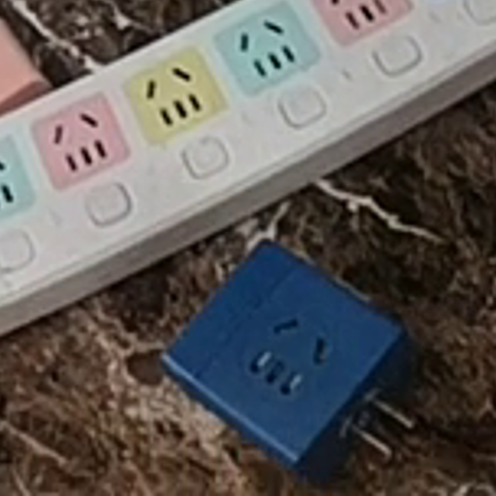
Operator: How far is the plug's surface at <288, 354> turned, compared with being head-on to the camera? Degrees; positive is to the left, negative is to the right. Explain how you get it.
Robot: Normal (right, down, forward): (-0.20, -0.33, -0.92)
Result: 10
